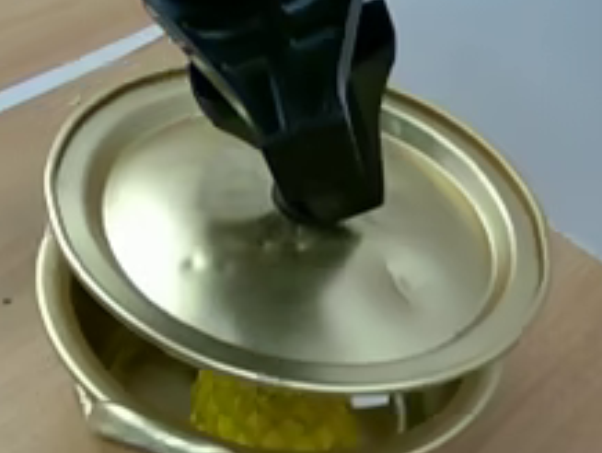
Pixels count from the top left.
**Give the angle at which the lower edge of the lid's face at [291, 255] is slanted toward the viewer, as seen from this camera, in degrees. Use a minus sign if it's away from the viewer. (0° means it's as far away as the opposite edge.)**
45

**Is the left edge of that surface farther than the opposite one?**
no

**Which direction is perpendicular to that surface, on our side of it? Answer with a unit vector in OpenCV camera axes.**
x=0.24, y=-0.71, z=-0.66

